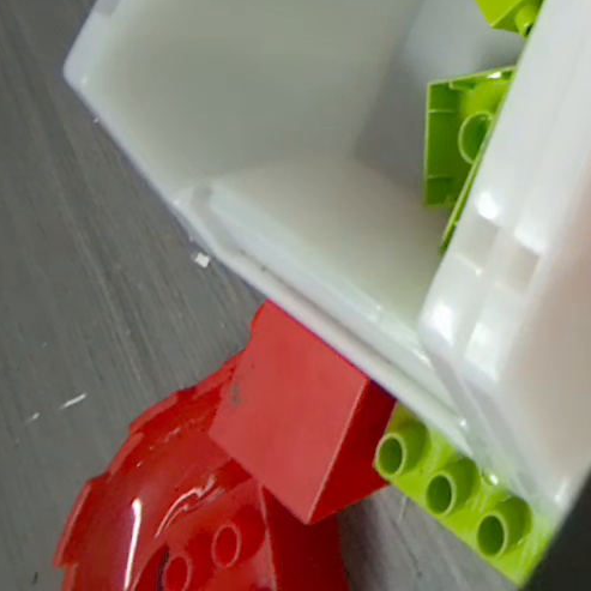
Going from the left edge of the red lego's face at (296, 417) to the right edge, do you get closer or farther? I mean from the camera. Closer
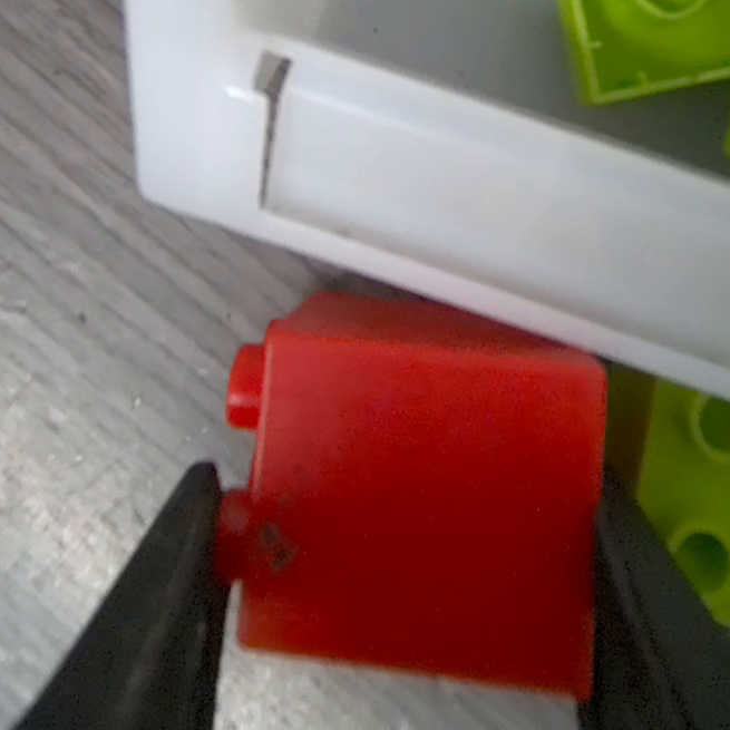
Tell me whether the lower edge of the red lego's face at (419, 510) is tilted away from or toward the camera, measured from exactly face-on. Away
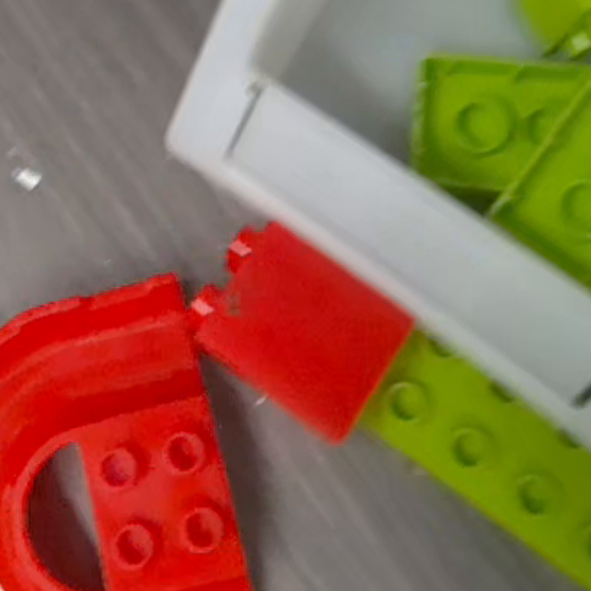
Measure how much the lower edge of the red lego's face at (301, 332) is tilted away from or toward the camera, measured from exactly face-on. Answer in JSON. {"direction": "toward", "degrees": 6}
